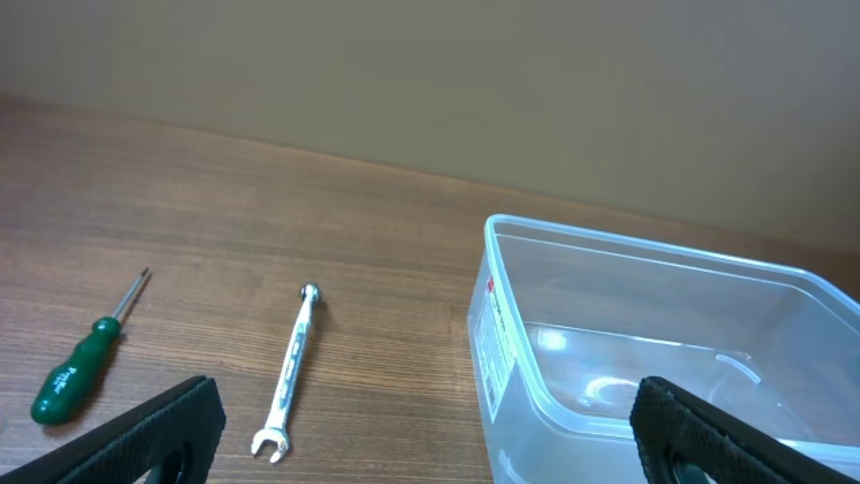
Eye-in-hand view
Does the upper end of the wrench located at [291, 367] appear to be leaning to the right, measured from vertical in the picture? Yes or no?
Yes
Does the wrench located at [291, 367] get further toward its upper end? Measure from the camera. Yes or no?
Yes
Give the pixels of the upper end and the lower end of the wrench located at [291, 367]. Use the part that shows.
[313, 282] and [266, 462]
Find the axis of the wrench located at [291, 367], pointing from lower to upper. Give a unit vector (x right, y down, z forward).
(-0.02, -0.62, 0.79)
